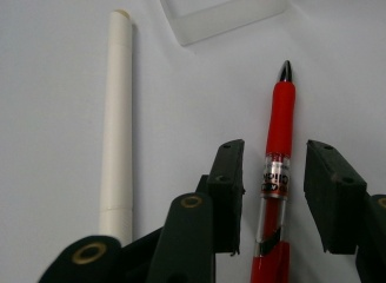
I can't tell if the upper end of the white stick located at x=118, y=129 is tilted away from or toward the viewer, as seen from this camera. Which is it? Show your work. Ends: upper x=122, y=10; lower x=115, y=246
Axis, lower to upper (right, down, forward): x=-0.08, y=-0.92, z=0.39
Result: Away from the viewer
